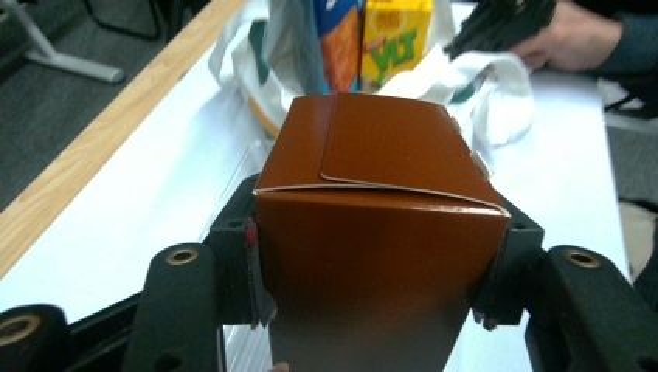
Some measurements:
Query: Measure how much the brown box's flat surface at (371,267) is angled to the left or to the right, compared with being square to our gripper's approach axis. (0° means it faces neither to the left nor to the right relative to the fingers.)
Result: 3° left
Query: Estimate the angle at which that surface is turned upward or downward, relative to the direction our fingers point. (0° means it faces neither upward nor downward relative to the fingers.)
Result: 13° down
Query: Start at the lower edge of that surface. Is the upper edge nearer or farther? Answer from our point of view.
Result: Nearer
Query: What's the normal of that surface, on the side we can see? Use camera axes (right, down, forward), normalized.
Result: (-0.05, 0.51, -0.86)
